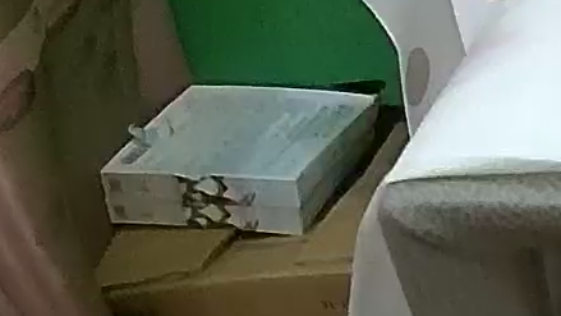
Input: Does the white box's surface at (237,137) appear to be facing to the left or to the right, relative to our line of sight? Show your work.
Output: Normal (right, down, forward): (-0.15, -0.83, -0.53)
Result: to the left
